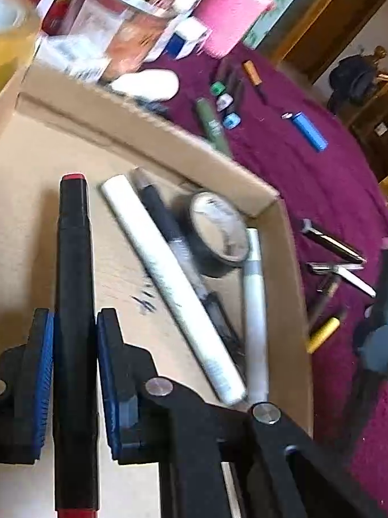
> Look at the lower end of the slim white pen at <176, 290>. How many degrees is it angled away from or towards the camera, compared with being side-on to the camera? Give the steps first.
Ends: lower <237, 403>; upper <109, 179>
Axis, upper to lower (right, down, forward): [0.52, 0.85, -0.08]
Result: Towards by 2 degrees.
